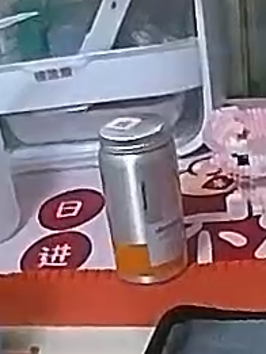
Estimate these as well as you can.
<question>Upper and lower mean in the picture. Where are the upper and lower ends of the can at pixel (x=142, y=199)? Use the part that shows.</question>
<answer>(x=134, y=114) and (x=151, y=283)</answer>
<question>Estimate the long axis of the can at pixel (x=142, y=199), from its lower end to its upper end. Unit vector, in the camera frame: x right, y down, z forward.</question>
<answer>x=-0.10, y=-0.92, z=-0.37</answer>
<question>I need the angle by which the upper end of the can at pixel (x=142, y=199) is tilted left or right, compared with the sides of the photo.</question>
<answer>Left by 6 degrees</answer>
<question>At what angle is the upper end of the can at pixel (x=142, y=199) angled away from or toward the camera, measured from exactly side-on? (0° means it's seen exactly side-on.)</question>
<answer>Toward by 23 degrees</answer>
